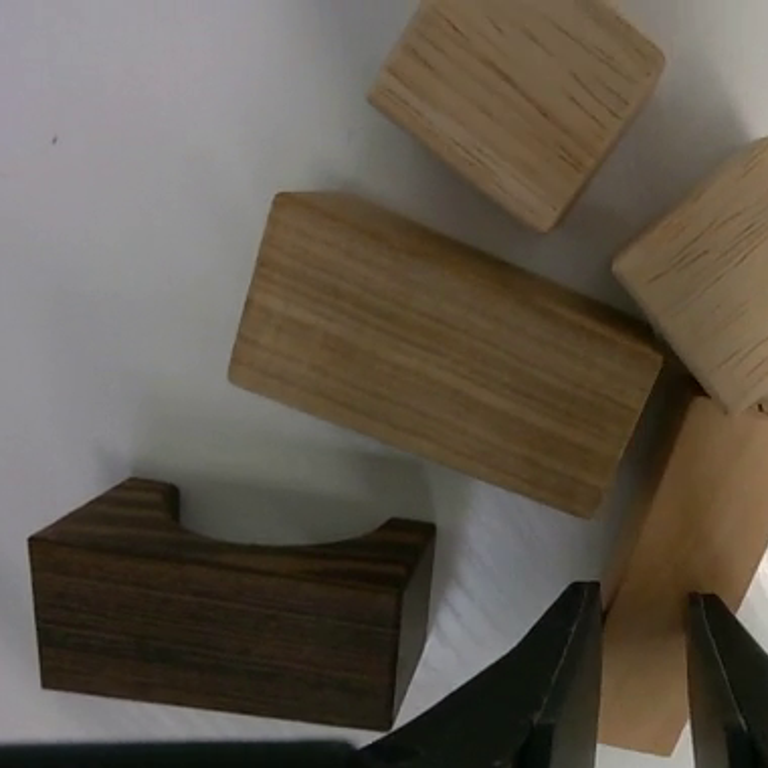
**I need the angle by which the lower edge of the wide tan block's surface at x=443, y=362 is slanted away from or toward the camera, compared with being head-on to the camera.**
Away by 12 degrees

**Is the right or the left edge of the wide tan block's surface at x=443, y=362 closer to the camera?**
Right

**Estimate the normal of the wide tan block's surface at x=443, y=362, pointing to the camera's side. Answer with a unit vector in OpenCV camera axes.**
x=-0.24, y=0.23, z=-0.94

